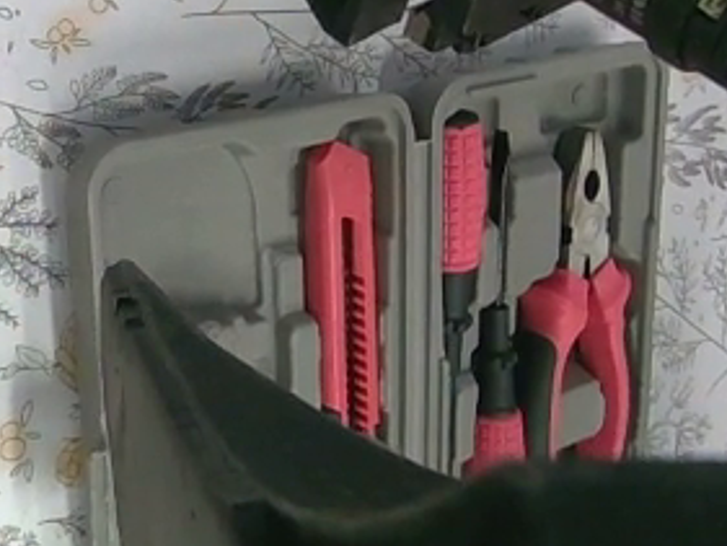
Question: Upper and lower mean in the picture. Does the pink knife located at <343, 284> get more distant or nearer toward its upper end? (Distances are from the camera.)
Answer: Nearer.

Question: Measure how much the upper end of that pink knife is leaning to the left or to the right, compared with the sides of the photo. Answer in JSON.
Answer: {"direction": "left", "degrees": 3}

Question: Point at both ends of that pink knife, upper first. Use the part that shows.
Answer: <334, 140> and <352, 433>

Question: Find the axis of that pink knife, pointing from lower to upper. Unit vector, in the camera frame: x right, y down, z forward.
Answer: x=-0.03, y=-0.94, z=-0.35

